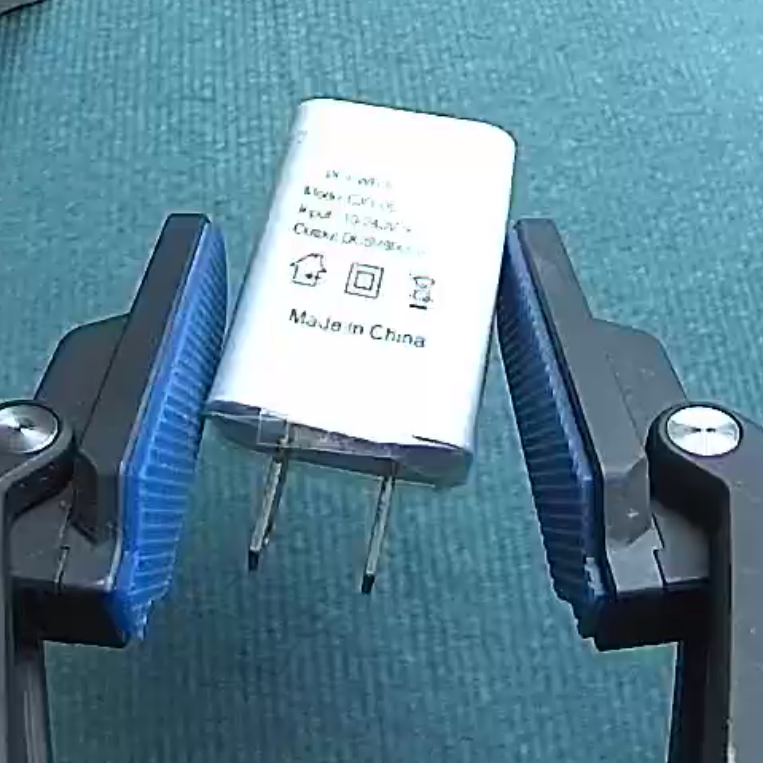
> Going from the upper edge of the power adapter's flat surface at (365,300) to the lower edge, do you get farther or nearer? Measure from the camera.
Nearer.
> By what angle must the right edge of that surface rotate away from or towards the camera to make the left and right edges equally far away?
Turn it 3 deg towards the camera.
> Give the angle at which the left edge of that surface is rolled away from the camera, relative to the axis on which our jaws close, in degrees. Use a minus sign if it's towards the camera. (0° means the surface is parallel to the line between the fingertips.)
-1
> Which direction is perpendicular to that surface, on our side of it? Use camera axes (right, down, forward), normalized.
(0.06, -0.33, -0.94)
